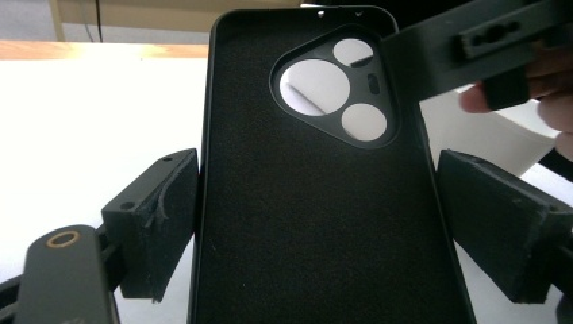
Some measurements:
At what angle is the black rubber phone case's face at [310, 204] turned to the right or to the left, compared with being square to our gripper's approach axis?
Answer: Right by 1°
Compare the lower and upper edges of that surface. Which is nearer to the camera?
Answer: Lower
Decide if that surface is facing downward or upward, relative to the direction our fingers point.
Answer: Up
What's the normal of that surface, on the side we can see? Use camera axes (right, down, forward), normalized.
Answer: x=0.02, y=-0.42, z=-0.91
